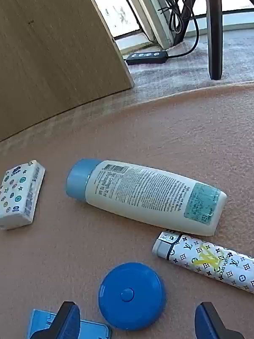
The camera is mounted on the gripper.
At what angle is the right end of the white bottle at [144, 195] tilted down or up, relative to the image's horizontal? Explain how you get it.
Ends: right [221, 217]; left [67, 176]
Result: 15° down
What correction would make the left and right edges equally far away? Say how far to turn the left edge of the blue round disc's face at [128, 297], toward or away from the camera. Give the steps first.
Normal (right, down, forward): [-0.39, -0.59, -0.71]
Result: turn it 23° toward the camera
